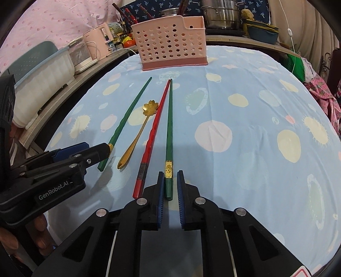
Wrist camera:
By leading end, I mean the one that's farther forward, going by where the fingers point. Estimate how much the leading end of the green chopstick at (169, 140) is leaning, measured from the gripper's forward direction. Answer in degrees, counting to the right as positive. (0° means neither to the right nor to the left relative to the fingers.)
1
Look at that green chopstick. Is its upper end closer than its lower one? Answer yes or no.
No
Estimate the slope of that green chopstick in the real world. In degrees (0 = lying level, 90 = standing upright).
1°
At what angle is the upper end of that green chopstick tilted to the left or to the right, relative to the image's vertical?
1° right
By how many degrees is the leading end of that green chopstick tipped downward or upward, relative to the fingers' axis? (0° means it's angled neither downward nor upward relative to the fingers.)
36° up
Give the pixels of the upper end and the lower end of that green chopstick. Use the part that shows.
(171, 79) and (168, 201)
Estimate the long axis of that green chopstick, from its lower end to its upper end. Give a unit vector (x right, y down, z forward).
(0.01, -0.75, 0.66)
